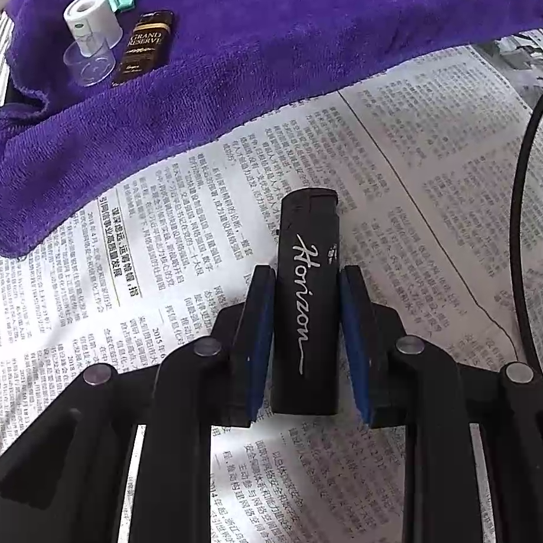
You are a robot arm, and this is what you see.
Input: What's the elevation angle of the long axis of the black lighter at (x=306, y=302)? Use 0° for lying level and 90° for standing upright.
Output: 2°
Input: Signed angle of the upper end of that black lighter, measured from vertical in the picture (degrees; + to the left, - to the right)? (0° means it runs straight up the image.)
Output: -2
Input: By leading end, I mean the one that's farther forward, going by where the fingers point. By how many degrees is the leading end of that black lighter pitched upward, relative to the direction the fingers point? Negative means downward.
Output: 45
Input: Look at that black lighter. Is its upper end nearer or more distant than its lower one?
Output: More distant
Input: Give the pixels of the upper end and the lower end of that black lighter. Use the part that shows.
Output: (x=309, y=187) and (x=303, y=415)
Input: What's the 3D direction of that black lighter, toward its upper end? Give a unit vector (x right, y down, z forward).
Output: [0.06, -0.96, 0.27]
